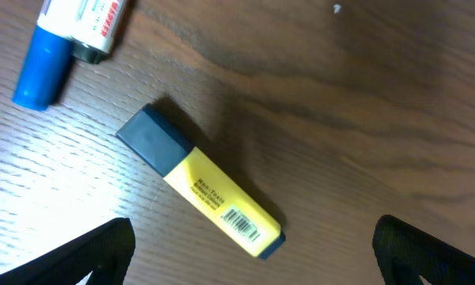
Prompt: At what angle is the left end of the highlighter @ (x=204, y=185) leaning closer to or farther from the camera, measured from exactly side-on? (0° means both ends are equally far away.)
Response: 19 deg closer

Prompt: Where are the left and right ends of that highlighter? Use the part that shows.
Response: (x=130, y=119) and (x=277, y=250)

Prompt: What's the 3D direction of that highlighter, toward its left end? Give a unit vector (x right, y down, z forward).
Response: (-0.68, -0.69, -0.26)

